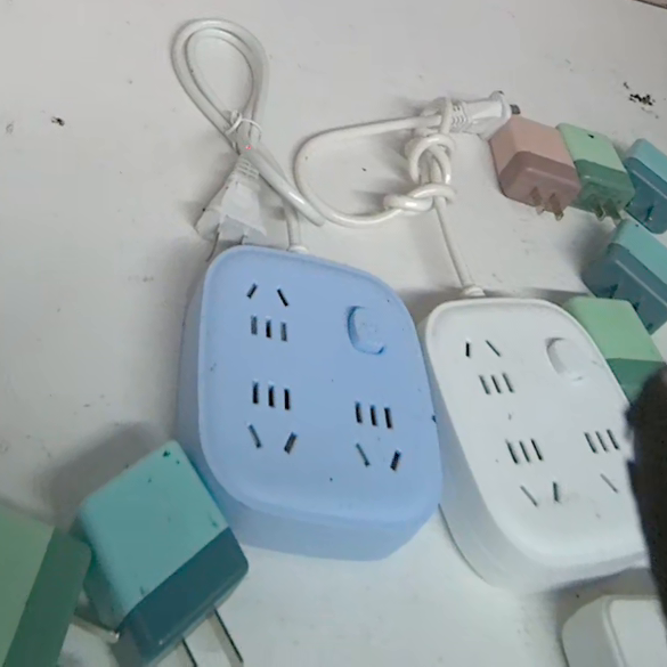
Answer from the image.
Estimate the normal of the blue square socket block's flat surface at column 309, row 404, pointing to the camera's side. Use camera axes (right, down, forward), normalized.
(0.42, -0.49, -0.77)
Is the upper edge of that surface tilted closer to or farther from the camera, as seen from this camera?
Farther from the camera.
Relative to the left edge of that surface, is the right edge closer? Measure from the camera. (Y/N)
N
